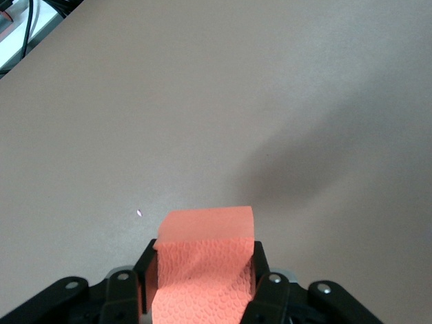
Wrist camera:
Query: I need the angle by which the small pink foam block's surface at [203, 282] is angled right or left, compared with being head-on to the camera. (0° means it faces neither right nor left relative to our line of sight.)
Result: 8° left.
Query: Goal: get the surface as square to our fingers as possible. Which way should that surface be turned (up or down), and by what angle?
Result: Turn it 3° down.
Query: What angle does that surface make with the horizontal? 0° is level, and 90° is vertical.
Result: 2°.
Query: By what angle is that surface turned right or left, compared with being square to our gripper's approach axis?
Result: 4° left.
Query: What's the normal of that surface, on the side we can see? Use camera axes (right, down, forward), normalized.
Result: (-0.09, 0.04, -1.00)
